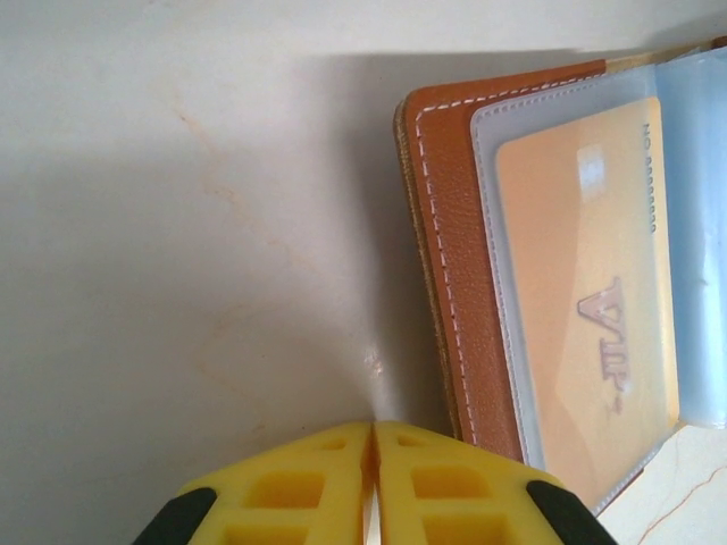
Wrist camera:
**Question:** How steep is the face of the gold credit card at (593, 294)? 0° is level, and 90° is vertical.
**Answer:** 11°.

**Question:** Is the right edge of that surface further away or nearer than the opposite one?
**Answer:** Further away.

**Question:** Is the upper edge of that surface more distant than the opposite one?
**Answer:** No.

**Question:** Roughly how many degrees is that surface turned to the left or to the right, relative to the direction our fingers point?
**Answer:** 35° to the right.

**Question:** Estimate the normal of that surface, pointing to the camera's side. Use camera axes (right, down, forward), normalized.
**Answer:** x=0.54, y=0.09, z=-0.83

